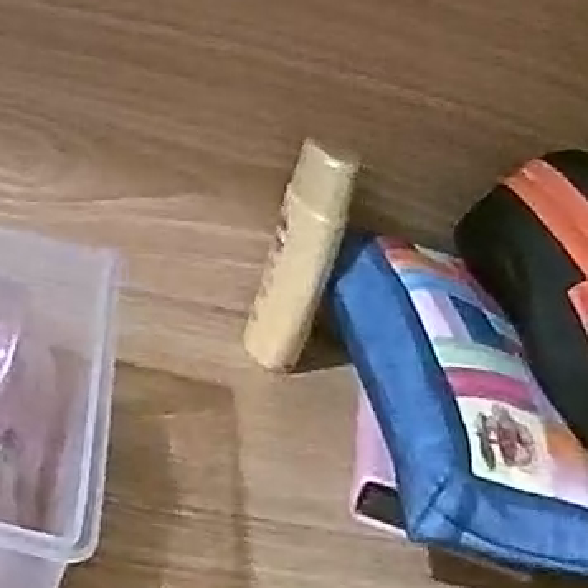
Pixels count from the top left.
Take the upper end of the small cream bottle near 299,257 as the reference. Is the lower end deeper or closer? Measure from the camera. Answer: deeper
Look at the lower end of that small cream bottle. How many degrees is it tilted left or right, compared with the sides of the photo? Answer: left by 17 degrees
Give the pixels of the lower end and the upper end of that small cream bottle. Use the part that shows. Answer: 264,366 and 331,147
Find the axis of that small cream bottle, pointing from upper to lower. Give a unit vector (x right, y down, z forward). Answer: x=-0.29, y=0.88, z=0.37
